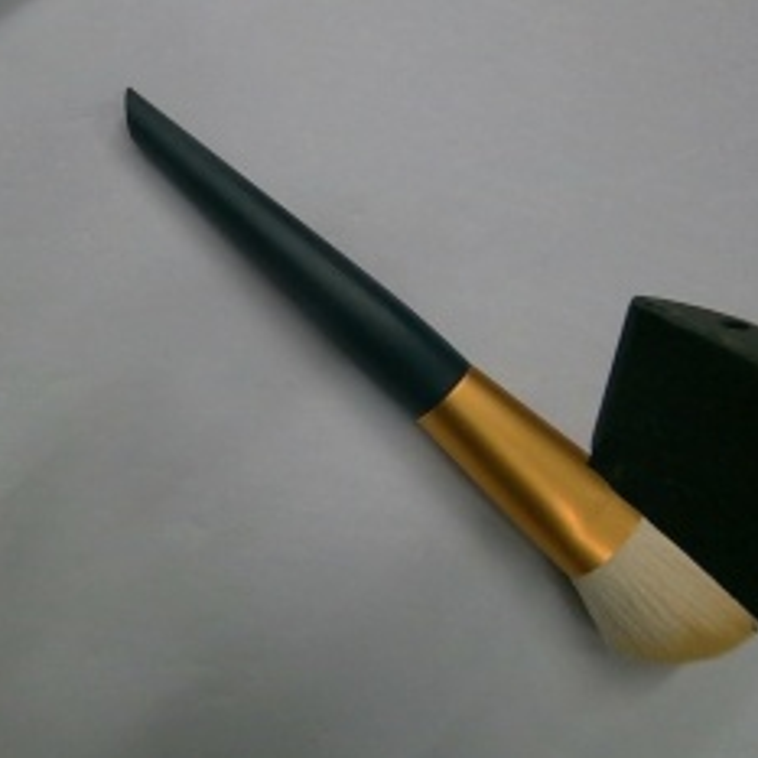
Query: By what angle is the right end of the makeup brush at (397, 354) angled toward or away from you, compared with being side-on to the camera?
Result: 1° away from me
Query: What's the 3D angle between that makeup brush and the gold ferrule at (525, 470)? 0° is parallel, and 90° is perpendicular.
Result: 1°
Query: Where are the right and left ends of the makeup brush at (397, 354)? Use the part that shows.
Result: (725, 654) and (120, 102)
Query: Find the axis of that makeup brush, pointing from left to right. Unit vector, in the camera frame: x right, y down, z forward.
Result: (0.73, 0.69, 0.02)
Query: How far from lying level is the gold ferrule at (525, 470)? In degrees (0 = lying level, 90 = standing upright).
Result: 3°
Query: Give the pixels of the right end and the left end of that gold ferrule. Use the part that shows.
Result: (613, 554) and (446, 394)
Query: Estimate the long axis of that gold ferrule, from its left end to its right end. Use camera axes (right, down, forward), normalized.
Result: (0.71, 0.70, 0.01)
